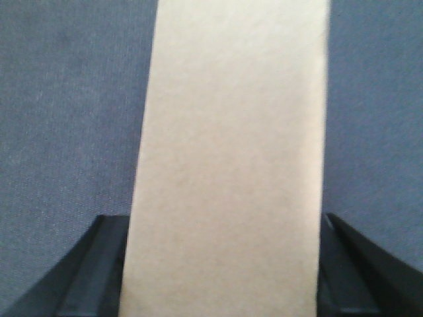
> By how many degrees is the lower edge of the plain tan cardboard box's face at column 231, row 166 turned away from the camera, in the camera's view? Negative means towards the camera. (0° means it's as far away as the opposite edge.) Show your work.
Normal (right, down, forward): (-0.09, -0.14, -0.99)
Result: -7
